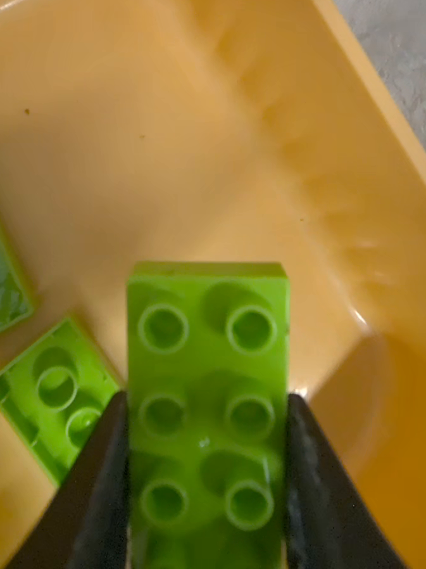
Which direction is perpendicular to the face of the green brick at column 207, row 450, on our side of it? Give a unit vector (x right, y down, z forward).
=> x=0.01, y=0.25, z=-0.97
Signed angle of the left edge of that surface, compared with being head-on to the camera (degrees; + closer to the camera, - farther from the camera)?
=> 0
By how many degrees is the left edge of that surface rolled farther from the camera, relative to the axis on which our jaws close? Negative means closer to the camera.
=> 0
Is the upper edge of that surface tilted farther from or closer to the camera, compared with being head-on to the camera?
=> closer
